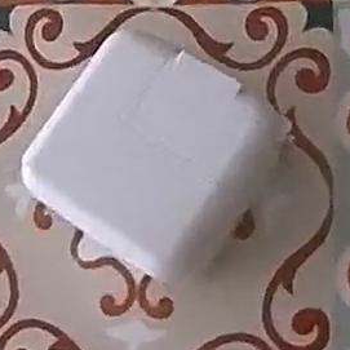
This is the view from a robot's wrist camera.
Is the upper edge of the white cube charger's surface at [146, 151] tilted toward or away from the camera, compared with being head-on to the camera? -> away from the camera
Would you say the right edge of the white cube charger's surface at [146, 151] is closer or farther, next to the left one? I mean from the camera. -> closer
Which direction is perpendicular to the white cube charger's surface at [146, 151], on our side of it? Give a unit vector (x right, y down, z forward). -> (-0.17, -0.20, -0.97)
